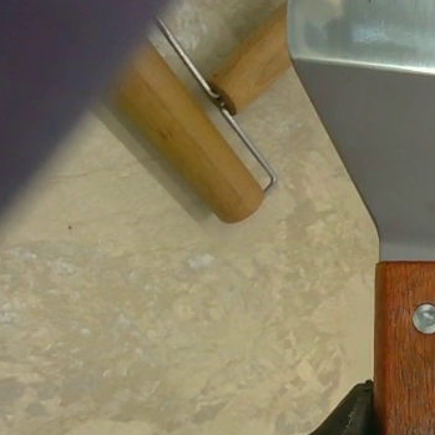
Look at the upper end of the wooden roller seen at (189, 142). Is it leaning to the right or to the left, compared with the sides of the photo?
to the left
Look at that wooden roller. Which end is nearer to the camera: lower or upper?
the upper end
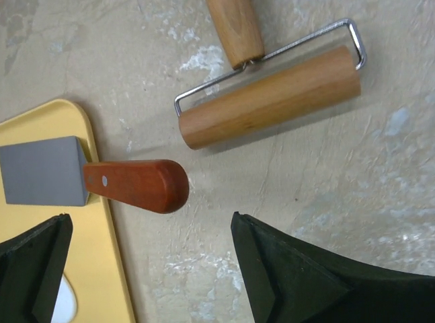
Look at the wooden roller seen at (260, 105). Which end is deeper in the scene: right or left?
the left end
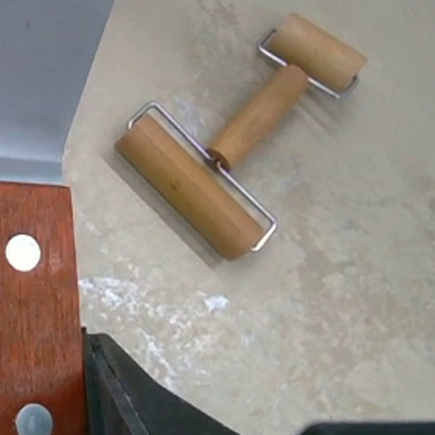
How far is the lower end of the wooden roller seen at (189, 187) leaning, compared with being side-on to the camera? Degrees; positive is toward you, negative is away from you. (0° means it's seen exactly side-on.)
-6
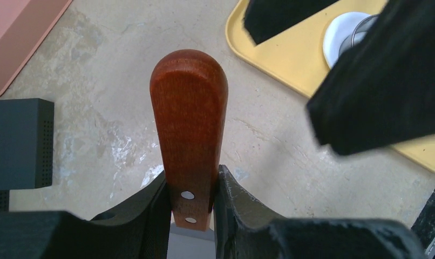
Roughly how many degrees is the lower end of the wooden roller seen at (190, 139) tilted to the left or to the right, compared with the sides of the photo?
to the right by 1°
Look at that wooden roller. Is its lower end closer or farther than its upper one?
farther
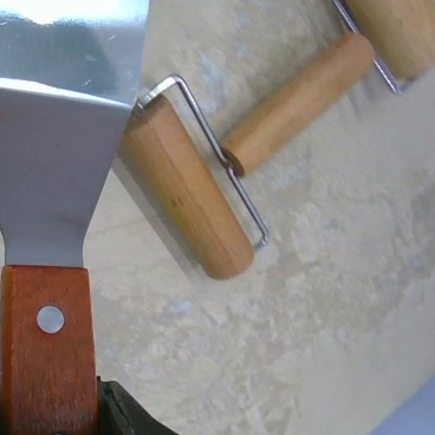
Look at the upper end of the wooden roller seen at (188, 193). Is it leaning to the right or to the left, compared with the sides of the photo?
to the left
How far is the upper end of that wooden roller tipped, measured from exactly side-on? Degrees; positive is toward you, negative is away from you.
30
